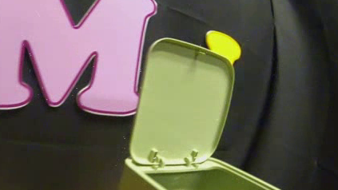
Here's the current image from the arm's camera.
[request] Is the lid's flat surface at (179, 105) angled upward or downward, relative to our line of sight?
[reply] downward
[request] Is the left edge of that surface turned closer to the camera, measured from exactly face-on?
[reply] yes
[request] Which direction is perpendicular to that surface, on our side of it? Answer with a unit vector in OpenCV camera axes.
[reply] (0.62, 0.15, -0.77)
